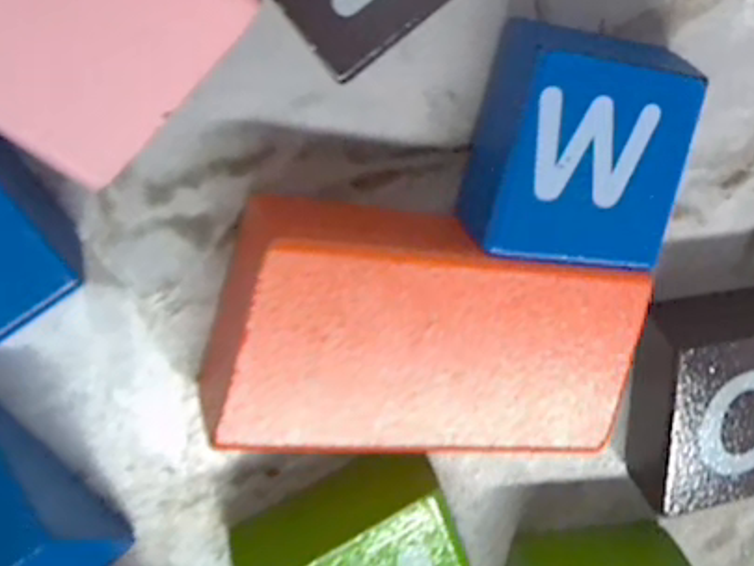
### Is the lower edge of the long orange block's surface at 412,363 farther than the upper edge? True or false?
true

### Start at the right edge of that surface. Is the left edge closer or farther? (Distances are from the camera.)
closer

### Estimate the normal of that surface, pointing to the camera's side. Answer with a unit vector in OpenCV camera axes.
[0.25, 0.46, -0.85]

